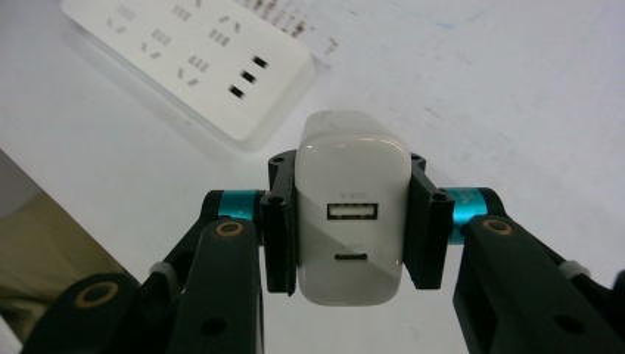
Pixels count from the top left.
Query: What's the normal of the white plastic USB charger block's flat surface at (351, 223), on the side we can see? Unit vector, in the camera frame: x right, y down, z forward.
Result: x=0.01, y=0.24, z=-0.97
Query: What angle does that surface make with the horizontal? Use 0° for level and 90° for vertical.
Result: 26°
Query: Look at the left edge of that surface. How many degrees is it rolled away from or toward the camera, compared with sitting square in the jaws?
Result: 0°
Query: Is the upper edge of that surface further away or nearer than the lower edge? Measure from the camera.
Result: nearer
